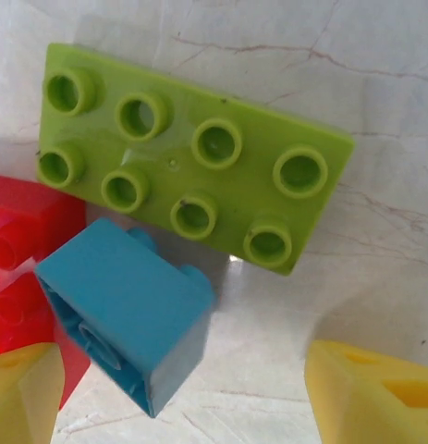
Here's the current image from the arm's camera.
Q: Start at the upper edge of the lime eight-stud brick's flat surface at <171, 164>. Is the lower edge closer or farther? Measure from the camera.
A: farther
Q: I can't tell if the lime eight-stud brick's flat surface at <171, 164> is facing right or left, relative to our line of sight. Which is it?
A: left
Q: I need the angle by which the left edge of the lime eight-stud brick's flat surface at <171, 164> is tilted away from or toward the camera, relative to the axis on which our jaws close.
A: away from the camera by 15°
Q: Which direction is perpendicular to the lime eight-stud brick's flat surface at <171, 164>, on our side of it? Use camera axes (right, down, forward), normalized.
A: (-0.18, 0.37, -0.91)
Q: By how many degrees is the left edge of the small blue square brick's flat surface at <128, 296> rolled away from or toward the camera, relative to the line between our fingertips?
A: toward the camera by 9°
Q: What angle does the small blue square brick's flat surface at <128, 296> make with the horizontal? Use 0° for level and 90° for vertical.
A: 66°
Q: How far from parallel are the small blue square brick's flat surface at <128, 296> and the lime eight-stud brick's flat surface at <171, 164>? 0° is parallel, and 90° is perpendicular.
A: 65°
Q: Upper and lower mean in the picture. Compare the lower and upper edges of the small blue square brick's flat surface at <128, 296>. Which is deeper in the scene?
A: the upper edge
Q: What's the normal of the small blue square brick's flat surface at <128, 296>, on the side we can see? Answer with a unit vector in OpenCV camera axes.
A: (0.22, -0.61, -0.76)
